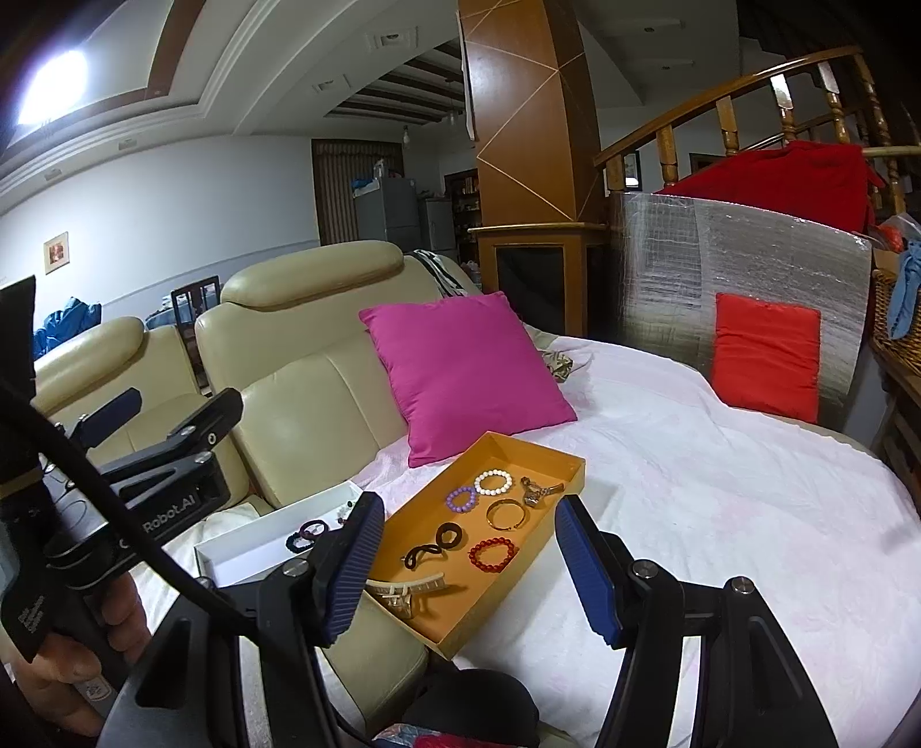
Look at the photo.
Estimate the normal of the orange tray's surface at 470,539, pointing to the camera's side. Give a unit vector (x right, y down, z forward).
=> [-0.15, -0.89, -0.44]
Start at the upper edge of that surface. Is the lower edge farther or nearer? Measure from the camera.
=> nearer
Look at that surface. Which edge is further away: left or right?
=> left
